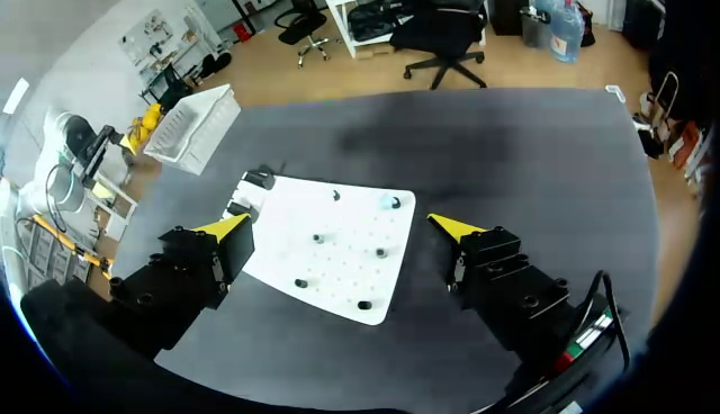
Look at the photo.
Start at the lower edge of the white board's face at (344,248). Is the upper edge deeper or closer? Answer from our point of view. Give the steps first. Normal (right, down, forward): x=-0.32, y=-0.40, z=-0.85
Result: deeper
